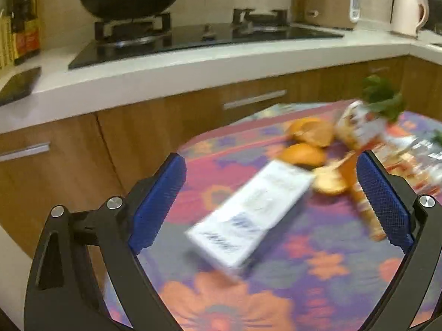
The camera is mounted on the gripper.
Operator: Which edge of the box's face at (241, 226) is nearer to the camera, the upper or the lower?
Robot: lower
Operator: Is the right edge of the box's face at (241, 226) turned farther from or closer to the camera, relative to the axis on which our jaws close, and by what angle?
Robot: 2 deg farther
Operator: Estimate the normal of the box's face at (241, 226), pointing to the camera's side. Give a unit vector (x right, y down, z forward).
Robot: [-0.08, -0.76, -0.65]
